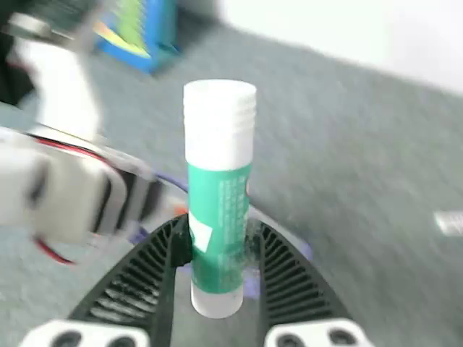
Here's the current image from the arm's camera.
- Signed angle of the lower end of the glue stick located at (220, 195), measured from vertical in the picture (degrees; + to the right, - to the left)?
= -1
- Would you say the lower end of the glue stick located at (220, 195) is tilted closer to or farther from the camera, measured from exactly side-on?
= farther
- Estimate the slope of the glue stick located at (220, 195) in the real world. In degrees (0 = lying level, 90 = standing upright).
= 54°
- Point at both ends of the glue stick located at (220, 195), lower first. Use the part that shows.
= (217, 318) and (222, 79)
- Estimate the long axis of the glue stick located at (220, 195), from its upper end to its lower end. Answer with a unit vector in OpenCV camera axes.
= x=-0.03, y=0.91, z=0.41
